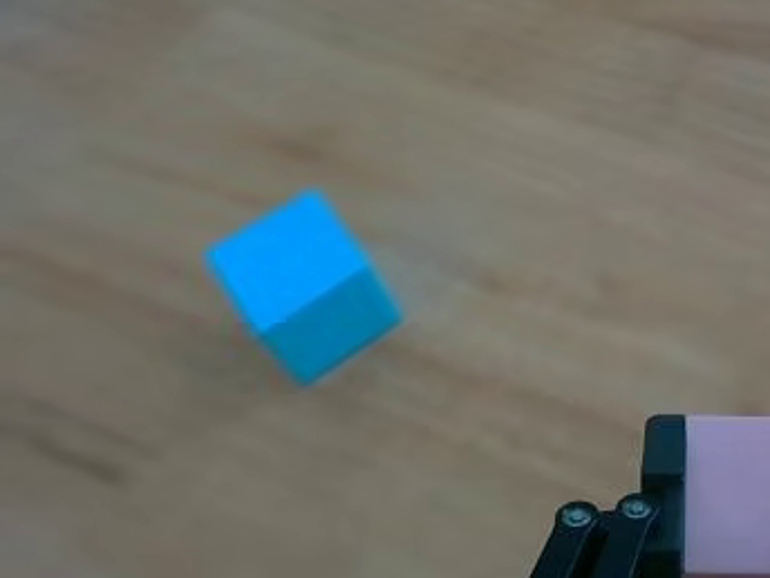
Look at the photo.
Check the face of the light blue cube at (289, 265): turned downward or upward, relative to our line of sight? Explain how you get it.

Normal (right, down, forward): [-0.29, -0.48, -0.83]
Result: Upward

